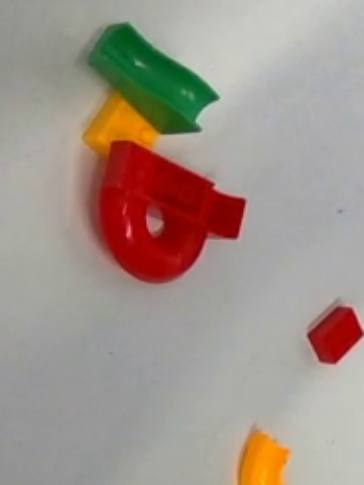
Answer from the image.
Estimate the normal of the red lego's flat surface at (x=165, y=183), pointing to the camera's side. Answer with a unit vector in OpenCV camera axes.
x=0.52, y=0.26, z=-0.81
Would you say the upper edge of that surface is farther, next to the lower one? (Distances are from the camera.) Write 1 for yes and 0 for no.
0
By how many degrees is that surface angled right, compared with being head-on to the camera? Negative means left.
31
